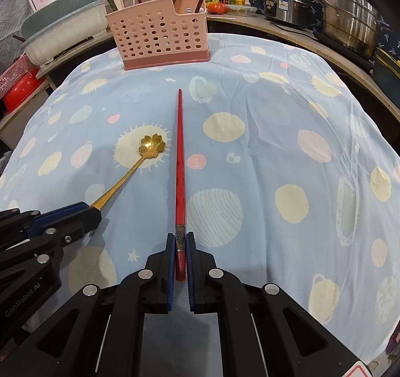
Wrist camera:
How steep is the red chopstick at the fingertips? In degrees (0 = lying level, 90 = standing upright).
2 degrees
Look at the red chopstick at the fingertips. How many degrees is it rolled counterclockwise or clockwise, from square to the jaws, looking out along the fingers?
CCW by 1 degree
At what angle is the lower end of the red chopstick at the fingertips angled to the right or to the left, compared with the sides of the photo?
0 degrees
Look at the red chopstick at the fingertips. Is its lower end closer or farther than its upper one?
closer
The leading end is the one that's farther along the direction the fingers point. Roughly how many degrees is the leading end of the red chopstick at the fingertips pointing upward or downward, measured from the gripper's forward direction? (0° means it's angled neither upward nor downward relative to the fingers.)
up by 46 degrees
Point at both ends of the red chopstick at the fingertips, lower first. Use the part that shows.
(180, 281) and (180, 89)
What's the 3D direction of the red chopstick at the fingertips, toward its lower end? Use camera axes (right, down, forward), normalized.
(0.06, 0.85, -0.52)
